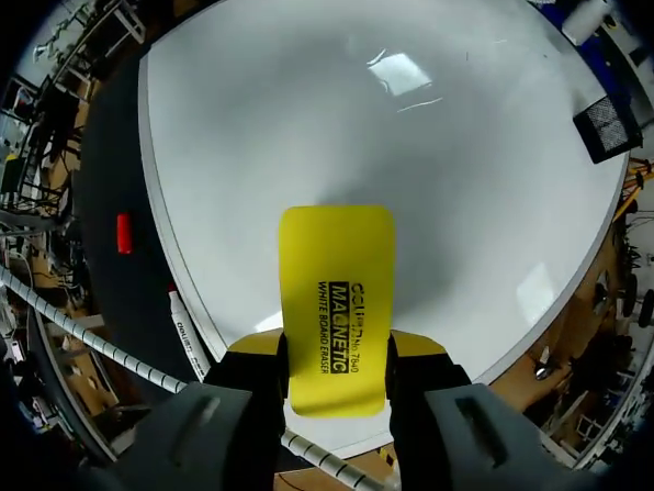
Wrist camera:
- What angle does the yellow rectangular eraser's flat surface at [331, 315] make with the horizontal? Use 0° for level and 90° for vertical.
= 2°
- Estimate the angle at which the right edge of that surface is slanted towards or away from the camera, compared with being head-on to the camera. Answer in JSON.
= {"direction": "towards", "degrees": 1}
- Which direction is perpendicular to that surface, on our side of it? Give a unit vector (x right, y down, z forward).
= x=-0.04, y=-0.03, z=-1.00
